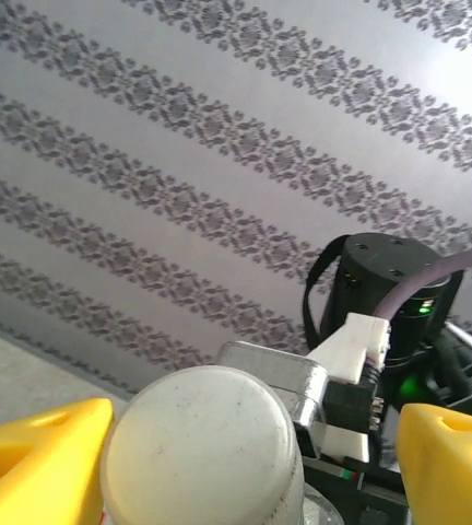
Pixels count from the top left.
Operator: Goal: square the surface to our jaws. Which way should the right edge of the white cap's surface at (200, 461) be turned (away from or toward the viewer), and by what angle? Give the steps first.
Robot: Normal (right, down, forward): (-0.08, -0.76, -0.64)
Line between the fingertips: (1.00, 0.01, -0.05)
Result: turn it 3° away from the viewer
